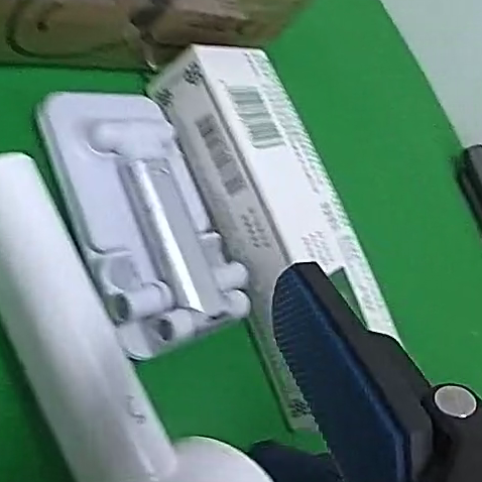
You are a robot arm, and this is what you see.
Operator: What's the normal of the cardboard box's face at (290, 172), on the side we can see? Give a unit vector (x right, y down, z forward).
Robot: [0.70, -0.37, -0.61]
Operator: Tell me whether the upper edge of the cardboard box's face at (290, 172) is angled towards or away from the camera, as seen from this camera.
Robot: away from the camera
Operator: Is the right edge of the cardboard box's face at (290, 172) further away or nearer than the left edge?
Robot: further away
